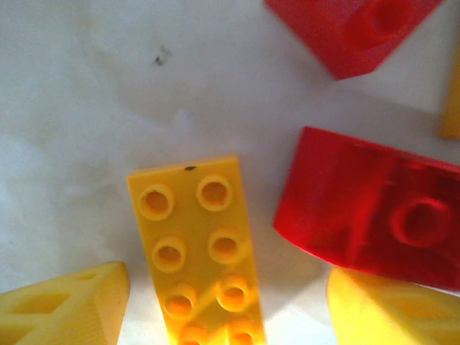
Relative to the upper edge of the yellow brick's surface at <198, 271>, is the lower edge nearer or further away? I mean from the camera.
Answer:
further away
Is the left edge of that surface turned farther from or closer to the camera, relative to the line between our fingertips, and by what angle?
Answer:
3 degrees closer
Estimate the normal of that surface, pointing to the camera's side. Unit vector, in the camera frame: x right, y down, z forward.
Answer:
x=0.06, y=0.20, z=-0.98
